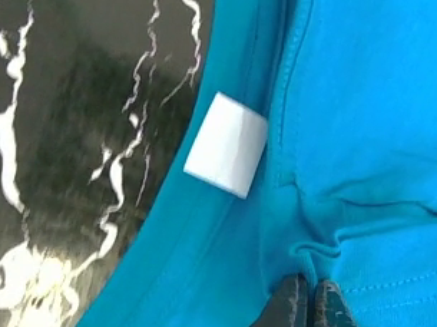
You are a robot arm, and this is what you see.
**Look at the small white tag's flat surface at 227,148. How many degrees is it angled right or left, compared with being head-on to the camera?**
Right by 6°.

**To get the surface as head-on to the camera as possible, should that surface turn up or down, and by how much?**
Turn it down by 2°.

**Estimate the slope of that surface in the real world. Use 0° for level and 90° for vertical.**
2°.

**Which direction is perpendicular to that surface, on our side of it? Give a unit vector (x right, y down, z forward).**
x=0.09, y=0.00, z=-1.00

